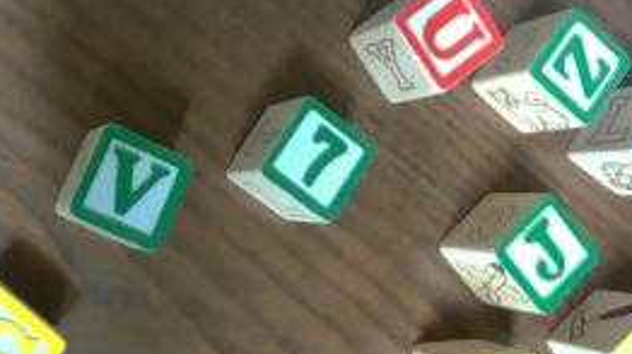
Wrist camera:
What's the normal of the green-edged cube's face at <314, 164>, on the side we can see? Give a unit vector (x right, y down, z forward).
x=0.43, y=-0.03, z=-0.90

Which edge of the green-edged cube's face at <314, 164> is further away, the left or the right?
Right.

